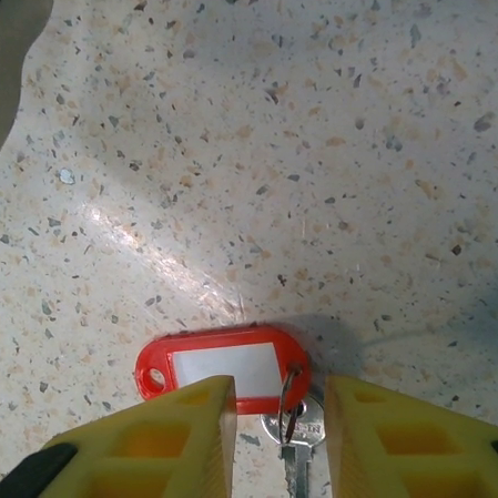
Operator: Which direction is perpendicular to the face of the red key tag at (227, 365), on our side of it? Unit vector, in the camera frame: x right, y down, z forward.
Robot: x=-0.30, y=0.16, z=-0.94
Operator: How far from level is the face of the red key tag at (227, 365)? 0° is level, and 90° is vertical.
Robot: 2 degrees
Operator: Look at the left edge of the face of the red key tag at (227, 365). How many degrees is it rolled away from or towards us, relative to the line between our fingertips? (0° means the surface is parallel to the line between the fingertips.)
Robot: 14 degrees away from us
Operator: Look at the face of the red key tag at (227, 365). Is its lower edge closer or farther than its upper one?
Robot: Farther
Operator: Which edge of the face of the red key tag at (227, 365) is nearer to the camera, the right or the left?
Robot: The right edge
